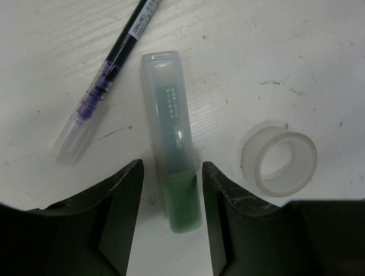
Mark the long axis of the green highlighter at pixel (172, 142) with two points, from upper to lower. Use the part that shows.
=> (159, 52) and (186, 232)
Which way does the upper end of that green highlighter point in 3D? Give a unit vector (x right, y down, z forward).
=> x=-0.14, y=-0.97, z=-0.18
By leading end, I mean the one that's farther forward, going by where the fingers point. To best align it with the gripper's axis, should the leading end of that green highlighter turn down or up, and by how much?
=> Turn it 50° down
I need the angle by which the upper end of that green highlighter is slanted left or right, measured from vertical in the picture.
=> 8° left
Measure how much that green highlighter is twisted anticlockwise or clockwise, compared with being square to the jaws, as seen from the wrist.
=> 10° anticlockwise
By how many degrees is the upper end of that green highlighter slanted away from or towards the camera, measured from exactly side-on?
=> 13° towards
